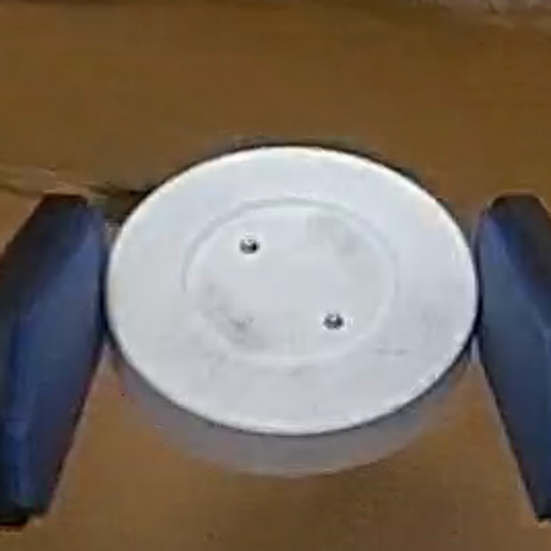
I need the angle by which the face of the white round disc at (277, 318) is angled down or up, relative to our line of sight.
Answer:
33° up
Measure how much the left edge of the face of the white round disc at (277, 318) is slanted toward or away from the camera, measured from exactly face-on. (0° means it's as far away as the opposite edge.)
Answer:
1° away from the camera
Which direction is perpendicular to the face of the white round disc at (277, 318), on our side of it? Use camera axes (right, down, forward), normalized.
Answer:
[-0.02, -0.57, -0.82]
